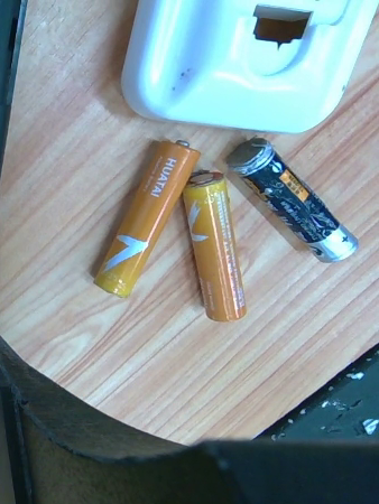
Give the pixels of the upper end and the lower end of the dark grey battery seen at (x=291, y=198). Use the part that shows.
(x=241, y=143) and (x=345, y=258)
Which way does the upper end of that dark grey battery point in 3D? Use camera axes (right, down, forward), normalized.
(-0.56, -0.62, -0.55)
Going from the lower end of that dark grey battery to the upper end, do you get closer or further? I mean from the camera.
Closer
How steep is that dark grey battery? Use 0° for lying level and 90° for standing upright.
1°
